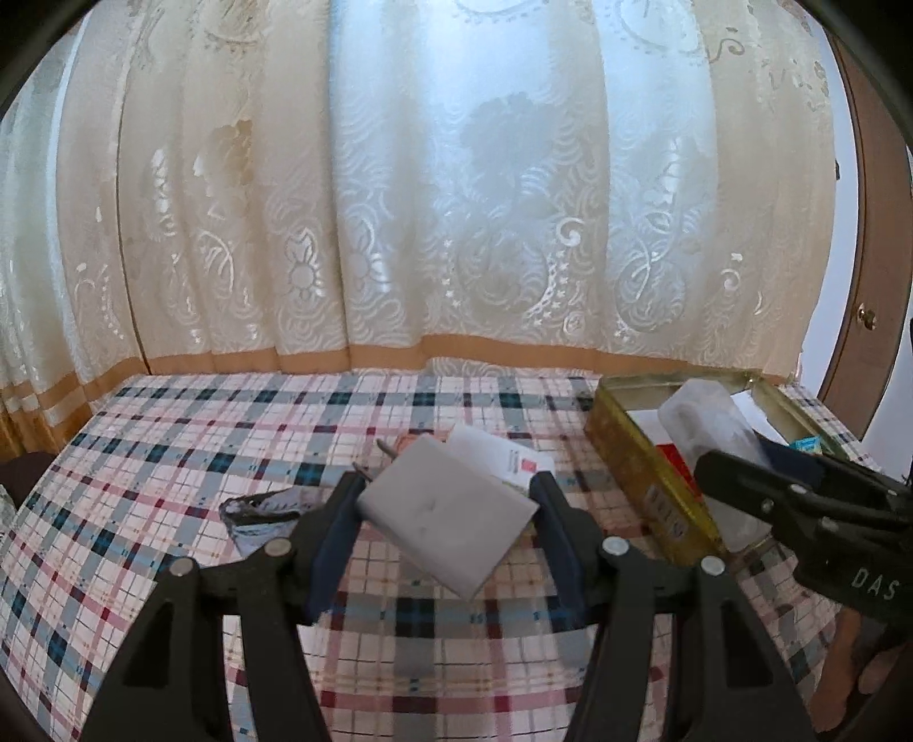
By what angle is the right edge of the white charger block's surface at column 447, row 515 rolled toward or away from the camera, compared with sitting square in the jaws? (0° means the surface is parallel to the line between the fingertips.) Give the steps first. Normal (right, down, forward): (-0.04, -0.64, -0.76)
Line between the fingertips: (1.00, 0.01, 0.04)
Result: 5 degrees toward
